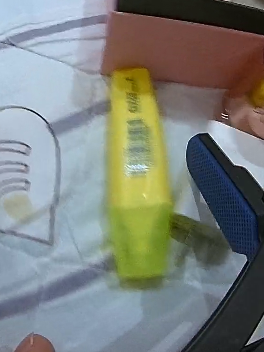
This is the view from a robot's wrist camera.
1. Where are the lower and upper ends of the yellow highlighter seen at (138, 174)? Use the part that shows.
(141, 278) and (128, 69)
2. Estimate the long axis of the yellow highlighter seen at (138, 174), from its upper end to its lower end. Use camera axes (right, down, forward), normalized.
(0.07, 0.94, -0.33)
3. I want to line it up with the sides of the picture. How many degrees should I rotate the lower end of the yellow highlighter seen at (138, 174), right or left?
turn it 4° left
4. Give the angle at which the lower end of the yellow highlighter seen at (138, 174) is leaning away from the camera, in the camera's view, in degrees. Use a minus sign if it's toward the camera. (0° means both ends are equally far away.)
-22
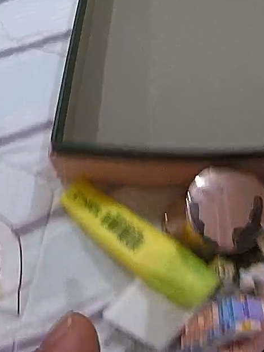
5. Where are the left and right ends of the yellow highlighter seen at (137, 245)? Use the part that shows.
(67, 188) and (212, 294)
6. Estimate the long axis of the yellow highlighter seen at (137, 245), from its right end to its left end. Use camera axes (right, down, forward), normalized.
(-0.71, -0.52, 0.47)
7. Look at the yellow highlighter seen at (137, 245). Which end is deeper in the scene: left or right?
the left end
